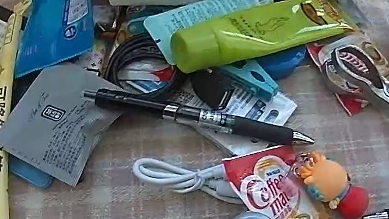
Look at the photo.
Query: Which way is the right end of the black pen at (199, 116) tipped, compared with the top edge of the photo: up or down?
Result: down
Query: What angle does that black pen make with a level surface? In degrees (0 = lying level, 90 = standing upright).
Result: 10 degrees
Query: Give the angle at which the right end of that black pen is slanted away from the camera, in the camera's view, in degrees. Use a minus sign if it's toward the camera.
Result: 4
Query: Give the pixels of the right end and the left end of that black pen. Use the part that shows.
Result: (314, 143) and (85, 92)
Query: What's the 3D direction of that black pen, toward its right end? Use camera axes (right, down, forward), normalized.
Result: (0.97, 0.22, 0.04)
